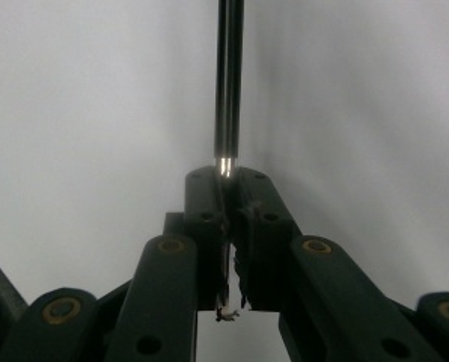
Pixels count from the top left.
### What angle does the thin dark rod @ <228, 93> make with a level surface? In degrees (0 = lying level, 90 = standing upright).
11 degrees.

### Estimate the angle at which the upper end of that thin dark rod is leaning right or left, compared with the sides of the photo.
1 degree right.

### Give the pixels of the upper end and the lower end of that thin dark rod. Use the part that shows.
<230, 0> and <225, 175>

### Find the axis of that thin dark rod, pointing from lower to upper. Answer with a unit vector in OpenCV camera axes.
x=0.03, y=-0.96, z=-0.29

